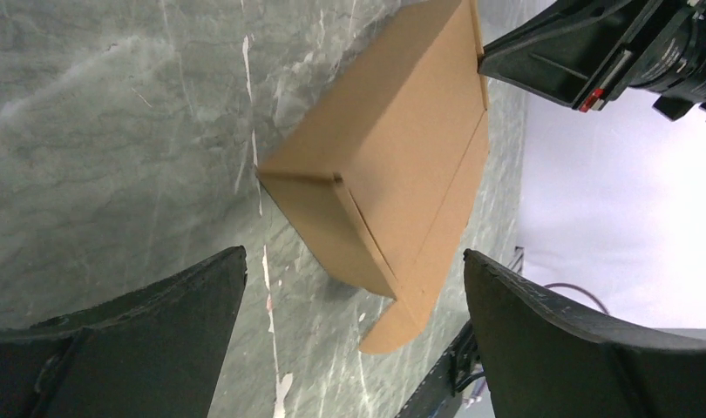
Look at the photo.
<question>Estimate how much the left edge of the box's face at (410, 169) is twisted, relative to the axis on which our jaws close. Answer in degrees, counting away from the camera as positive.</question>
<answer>-56</answer>
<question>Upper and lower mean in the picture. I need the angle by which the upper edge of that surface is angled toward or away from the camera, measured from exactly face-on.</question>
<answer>7 degrees toward the camera.</answer>
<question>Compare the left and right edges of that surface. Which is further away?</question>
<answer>The right edge.</answer>
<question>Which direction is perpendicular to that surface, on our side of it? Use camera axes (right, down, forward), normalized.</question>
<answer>x=0.81, y=0.11, z=-0.58</answer>
